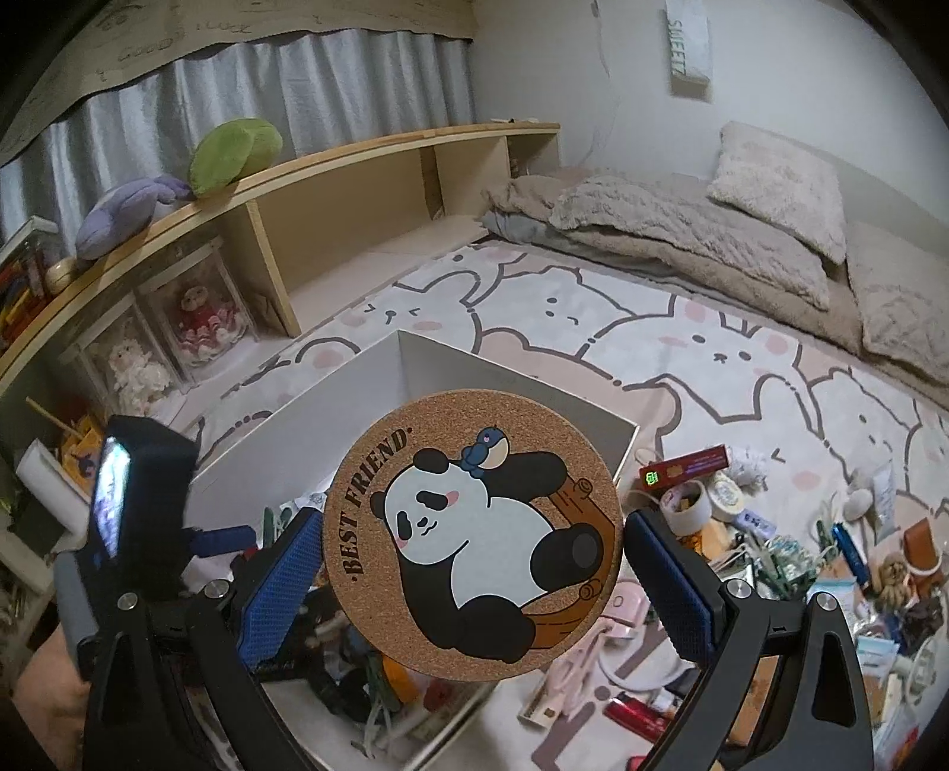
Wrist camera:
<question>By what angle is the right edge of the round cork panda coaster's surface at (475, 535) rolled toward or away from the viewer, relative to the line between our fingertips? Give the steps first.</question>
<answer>Normal (right, down, forward): (0.04, -0.37, -0.93)
Line between the fingertips: (1.00, 0.00, -0.01)
Result: Away by 3 degrees</answer>
